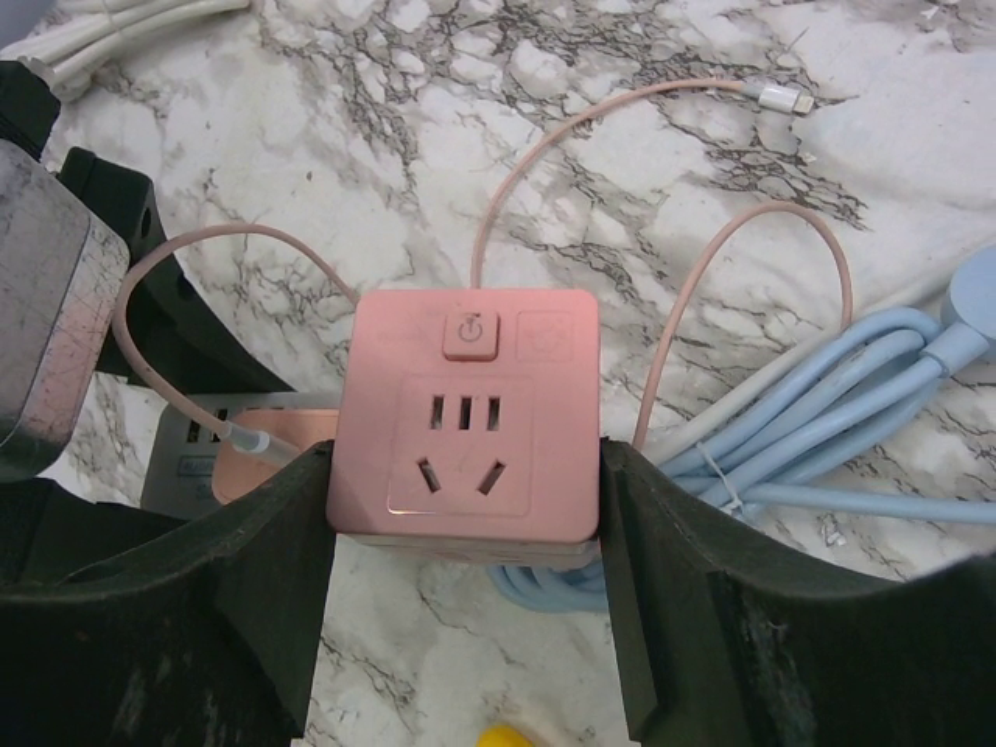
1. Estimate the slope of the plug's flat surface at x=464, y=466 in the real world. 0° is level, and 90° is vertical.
15 deg.
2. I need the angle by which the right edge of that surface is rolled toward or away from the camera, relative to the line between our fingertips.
Toward the camera by 3 deg.
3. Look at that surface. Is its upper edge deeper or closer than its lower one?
Deeper.
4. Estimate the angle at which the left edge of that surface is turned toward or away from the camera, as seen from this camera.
Away from the camera by 8 deg.
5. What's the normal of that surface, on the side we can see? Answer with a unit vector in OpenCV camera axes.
[-0.08, -0.30, -0.95]
